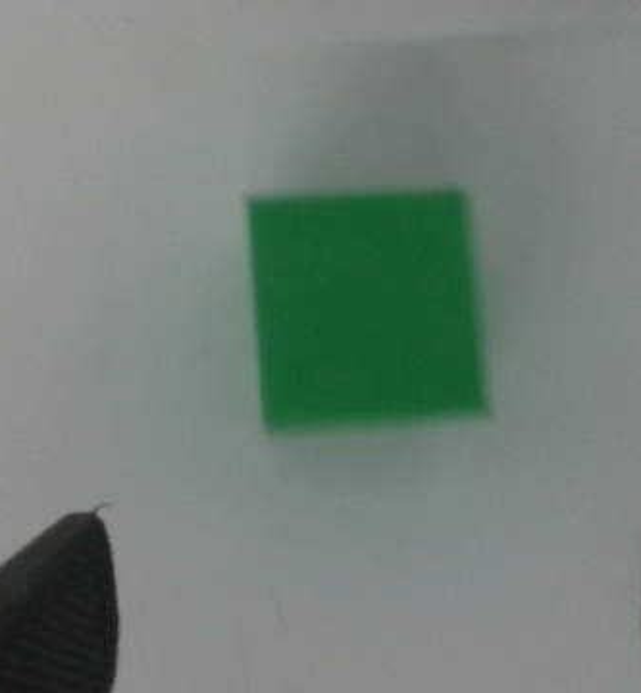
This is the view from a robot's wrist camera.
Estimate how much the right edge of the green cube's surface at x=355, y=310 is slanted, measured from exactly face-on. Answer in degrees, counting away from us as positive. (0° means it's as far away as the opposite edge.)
4
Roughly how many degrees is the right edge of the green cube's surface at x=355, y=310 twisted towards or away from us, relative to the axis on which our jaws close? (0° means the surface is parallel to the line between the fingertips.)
5 degrees away
